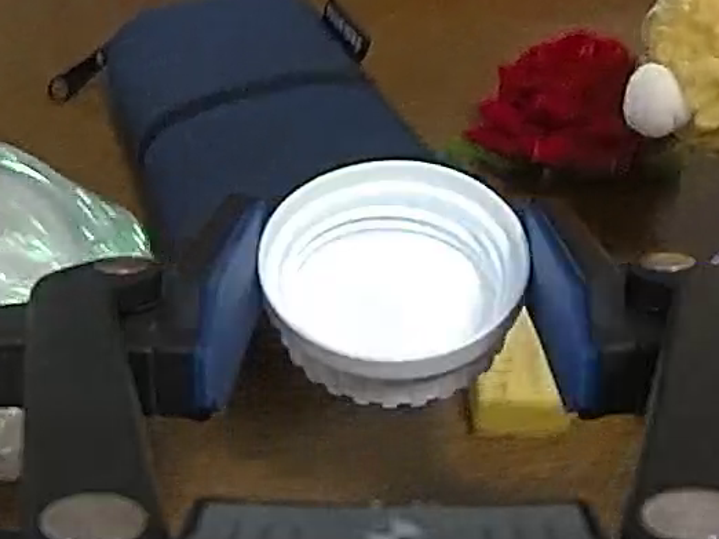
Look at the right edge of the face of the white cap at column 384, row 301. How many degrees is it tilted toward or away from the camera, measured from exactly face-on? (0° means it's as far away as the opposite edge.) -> away by 3°
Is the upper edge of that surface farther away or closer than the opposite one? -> farther away
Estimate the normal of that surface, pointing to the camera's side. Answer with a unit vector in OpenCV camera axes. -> x=0.03, y=-0.52, z=-0.85
